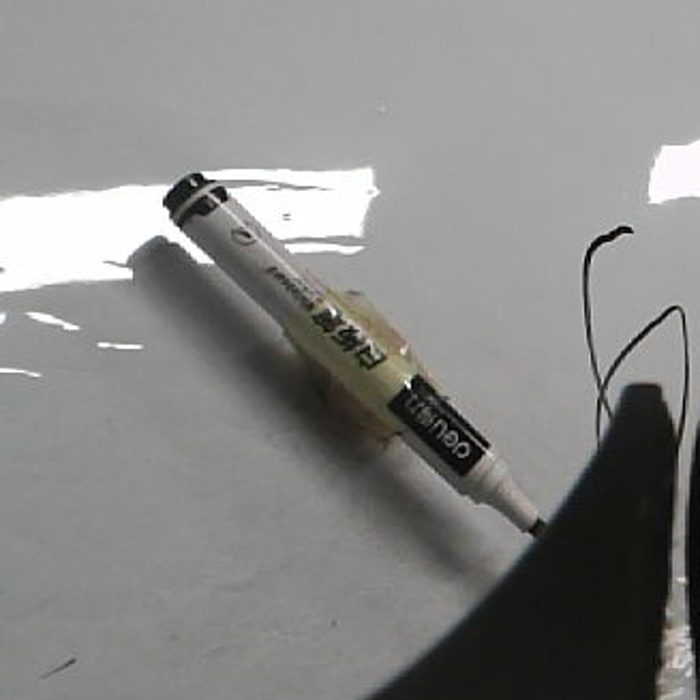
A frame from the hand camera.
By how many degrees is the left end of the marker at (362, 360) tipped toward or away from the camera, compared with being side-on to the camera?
4° away from the camera
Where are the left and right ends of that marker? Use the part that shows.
(172, 187) and (542, 527)
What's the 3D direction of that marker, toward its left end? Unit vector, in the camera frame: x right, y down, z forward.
(-0.72, -0.69, 0.07)
